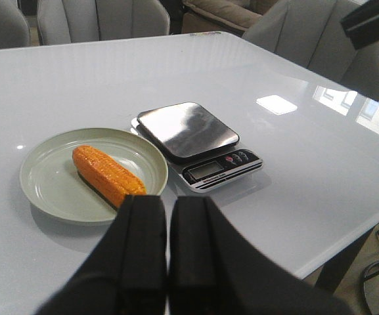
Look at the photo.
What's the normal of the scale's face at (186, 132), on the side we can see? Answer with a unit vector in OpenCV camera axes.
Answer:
x=0.16, y=-0.78, z=-0.61
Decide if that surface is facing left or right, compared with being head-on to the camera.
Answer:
Right
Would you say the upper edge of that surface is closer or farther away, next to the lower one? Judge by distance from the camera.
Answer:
Farther away
